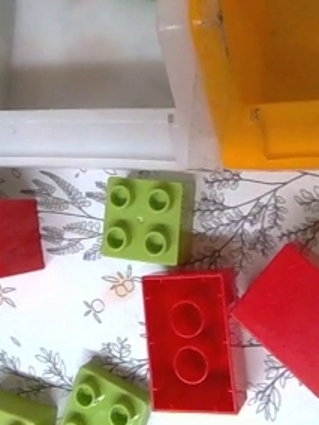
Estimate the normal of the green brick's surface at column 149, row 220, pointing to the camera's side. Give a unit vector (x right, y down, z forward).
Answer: (-0.30, 0.02, -0.95)
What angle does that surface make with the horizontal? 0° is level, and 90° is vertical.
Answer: 1°.
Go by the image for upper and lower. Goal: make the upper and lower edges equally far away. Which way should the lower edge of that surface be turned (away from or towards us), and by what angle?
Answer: Turn it 2° towards us.
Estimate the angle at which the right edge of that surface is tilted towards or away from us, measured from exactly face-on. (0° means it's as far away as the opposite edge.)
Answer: 19° towards us.
